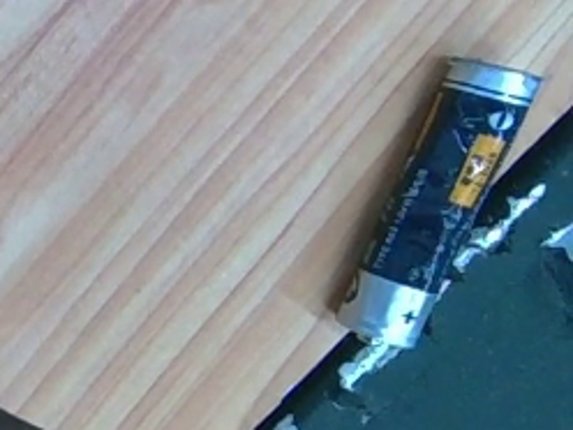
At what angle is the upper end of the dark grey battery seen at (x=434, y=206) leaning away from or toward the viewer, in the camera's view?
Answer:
Toward the viewer by 3°.
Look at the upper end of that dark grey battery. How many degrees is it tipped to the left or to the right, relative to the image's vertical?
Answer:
To the right by 26°.
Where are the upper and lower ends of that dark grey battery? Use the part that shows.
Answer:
(x=502, y=66) and (x=370, y=340)
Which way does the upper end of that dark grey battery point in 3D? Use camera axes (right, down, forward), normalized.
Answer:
(0.36, -0.93, -0.10)
